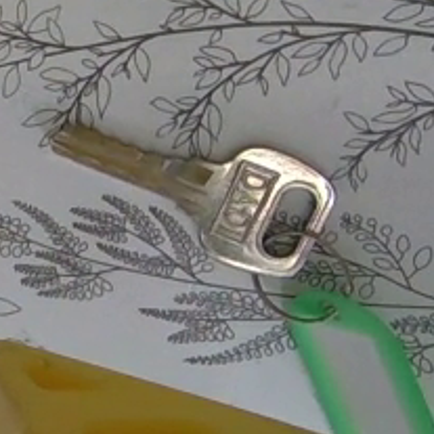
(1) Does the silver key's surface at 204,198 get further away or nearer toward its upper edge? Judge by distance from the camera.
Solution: nearer
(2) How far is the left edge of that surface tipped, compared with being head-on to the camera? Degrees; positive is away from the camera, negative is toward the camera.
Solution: -3
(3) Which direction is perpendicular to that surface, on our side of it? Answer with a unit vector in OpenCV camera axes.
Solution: x=0.06, y=0.30, z=-0.95
